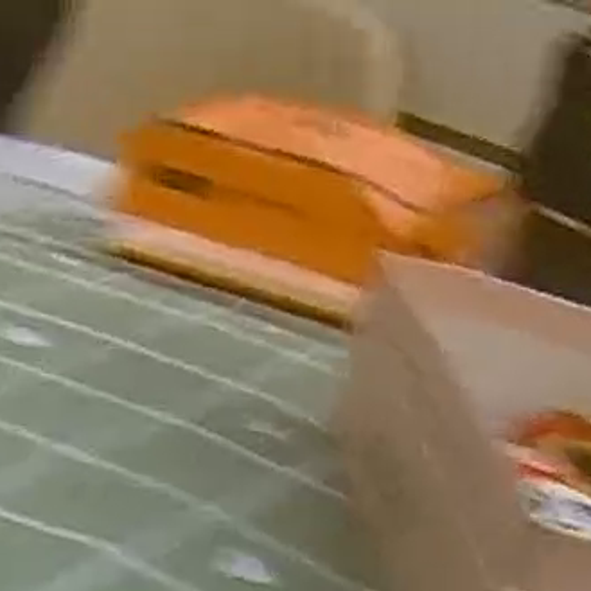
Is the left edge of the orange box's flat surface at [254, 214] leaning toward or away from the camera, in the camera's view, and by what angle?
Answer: 22 degrees away.
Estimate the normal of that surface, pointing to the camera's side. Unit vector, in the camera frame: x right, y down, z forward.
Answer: x=-0.35, y=0.04, z=-0.93
